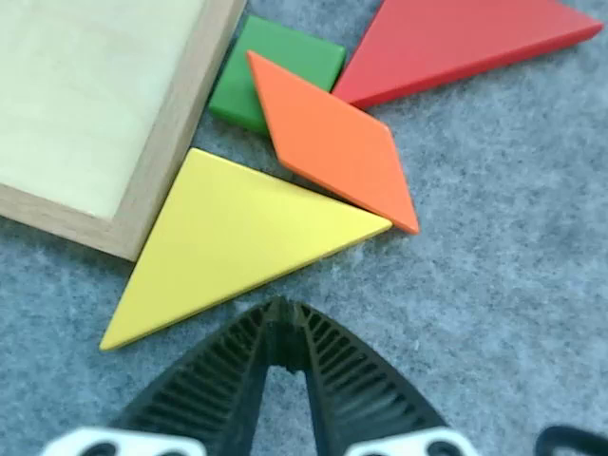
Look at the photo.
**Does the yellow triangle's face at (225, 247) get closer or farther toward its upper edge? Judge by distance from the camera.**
farther

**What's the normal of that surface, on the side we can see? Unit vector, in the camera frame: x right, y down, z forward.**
x=-0.07, y=-0.18, z=-0.98

